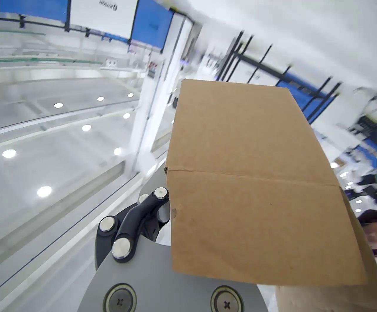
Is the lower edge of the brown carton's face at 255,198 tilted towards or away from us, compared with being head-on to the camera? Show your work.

Normal (right, down, forward): x=-0.02, y=-0.44, z=-0.90
Result: Towards us

